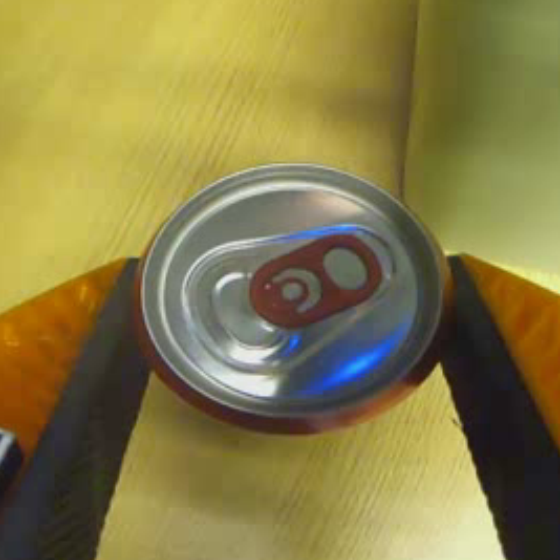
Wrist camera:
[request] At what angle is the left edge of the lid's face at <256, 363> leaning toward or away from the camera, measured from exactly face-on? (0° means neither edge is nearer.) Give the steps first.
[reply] Normal (right, down, forward): x=-0.02, y=-0.17, z=-0.99
Result: 3 degrees away from the camera
